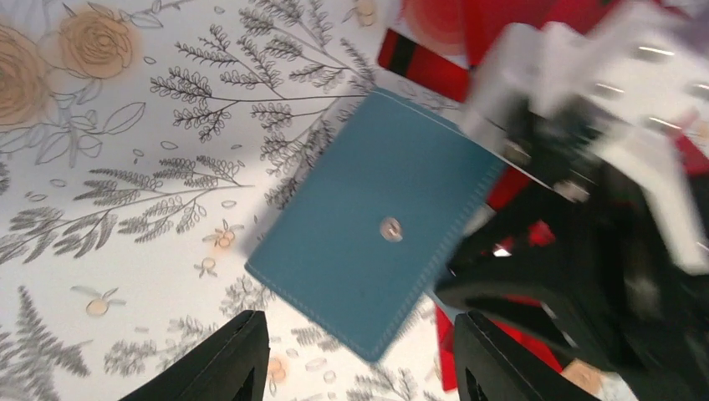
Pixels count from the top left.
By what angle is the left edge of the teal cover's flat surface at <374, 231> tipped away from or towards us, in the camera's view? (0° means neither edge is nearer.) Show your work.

Normal (right, down, forward): x=-0.18, y=-0.18, z=-0.97
Result: 7 degrees away from us.

